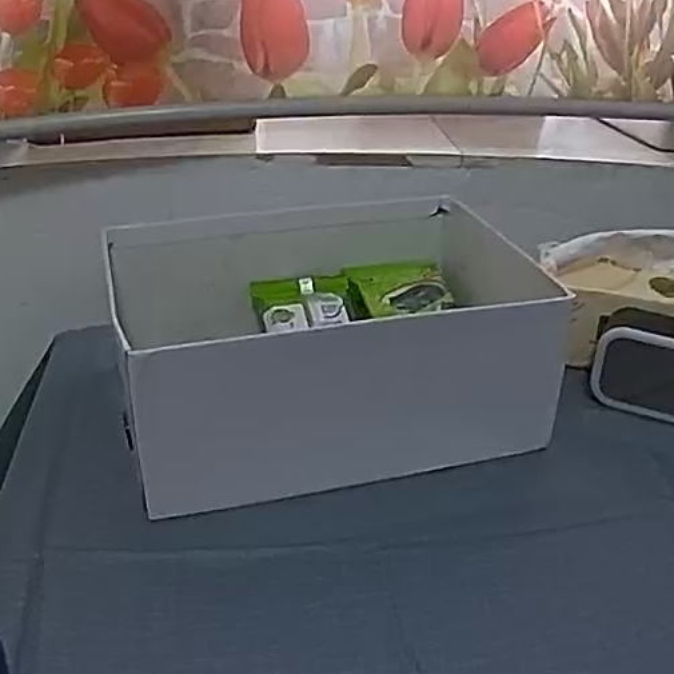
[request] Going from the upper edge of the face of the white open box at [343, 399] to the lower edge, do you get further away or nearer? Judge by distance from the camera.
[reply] Further away.
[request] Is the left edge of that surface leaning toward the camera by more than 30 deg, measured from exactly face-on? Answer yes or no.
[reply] No.
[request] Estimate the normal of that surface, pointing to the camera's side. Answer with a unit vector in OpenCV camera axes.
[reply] x=0.31, y=0.47, z=-0.83
